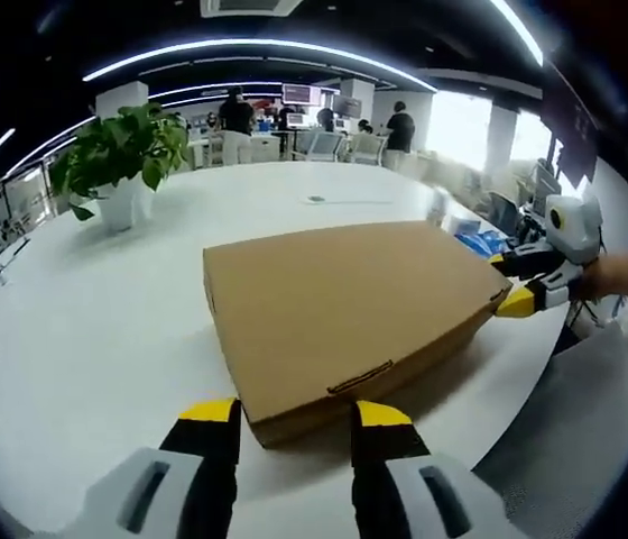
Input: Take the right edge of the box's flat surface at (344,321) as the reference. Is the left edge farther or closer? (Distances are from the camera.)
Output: closer
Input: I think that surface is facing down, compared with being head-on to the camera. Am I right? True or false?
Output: false
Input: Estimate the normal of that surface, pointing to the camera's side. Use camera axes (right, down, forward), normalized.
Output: [0.09, -0.81, -0.58]
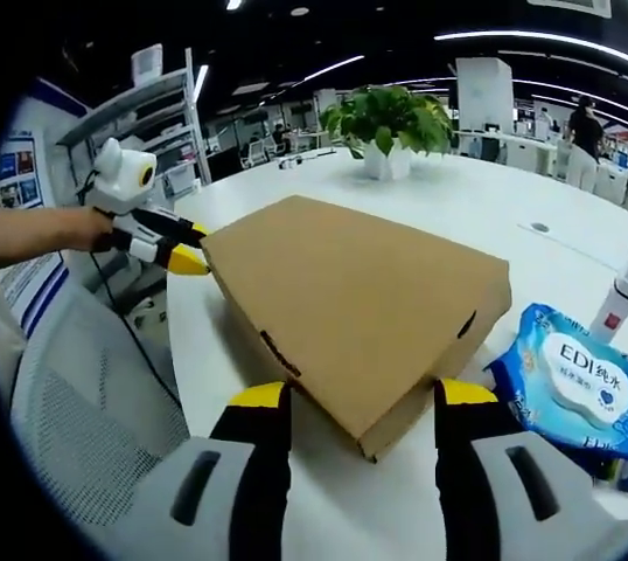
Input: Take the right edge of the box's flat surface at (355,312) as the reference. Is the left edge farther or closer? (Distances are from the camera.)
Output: farther
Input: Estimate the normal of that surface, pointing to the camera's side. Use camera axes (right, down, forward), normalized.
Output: [-0.22, -0.77, -0.60]
